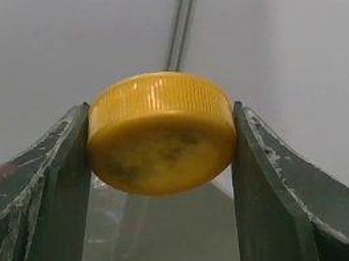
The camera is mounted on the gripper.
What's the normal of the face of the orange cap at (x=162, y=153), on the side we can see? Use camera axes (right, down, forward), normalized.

x=0.09, y=0.79, z=-0.61

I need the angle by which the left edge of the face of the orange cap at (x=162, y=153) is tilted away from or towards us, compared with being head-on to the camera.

Towards us by 8°.

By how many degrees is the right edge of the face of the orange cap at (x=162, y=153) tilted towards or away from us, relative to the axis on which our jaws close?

Away from us by 5°.

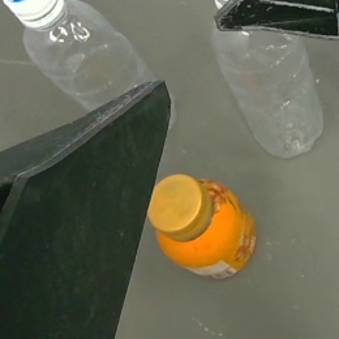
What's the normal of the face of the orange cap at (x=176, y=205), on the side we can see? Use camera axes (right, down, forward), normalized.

x=-0.33, y=-0.31, z=-0.89

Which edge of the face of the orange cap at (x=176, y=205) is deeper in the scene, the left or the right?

The left edge.

